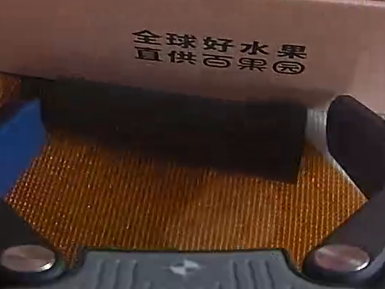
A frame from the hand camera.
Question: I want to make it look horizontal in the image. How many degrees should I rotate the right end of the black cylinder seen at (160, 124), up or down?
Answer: turn it 12 degrees up

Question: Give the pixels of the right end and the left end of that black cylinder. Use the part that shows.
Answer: (302, 149) and (20, 92)

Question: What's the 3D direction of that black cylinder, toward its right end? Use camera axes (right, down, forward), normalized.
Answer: x=0.98, y=0.19, z=-0.07

